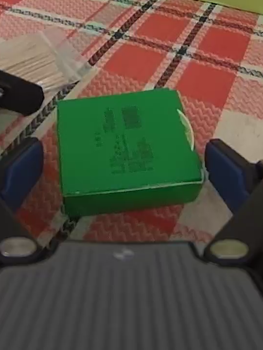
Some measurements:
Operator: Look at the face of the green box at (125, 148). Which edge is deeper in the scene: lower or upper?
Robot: the upper edge
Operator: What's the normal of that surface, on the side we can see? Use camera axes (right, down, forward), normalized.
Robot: x=0.00, y=-0.53, z=-0.85
